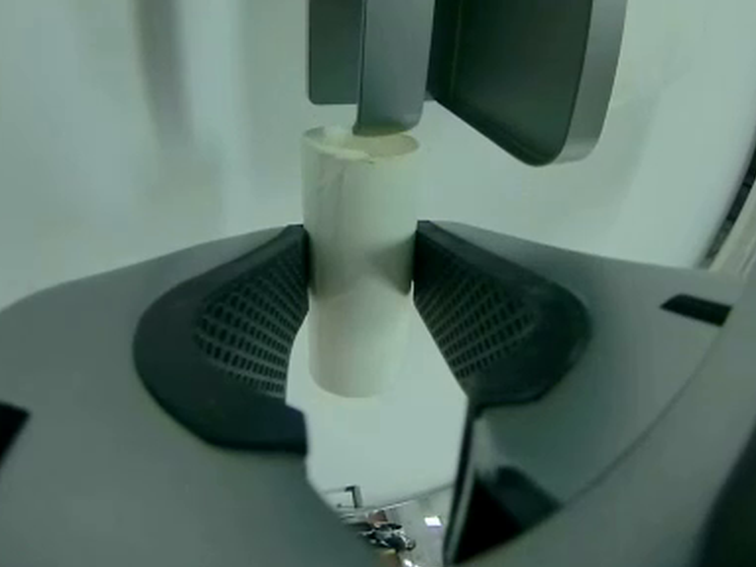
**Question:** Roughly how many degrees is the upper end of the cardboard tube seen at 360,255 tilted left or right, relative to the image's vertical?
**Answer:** 1 degree right

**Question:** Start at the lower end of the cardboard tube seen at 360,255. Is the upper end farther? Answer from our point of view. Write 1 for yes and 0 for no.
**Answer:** 0

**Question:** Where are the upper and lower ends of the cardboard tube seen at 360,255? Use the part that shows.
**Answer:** 361,128 and 358,396

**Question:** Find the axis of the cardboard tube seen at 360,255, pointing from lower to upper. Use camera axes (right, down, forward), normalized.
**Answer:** x=0.03, y=-0.75, z=-0.66

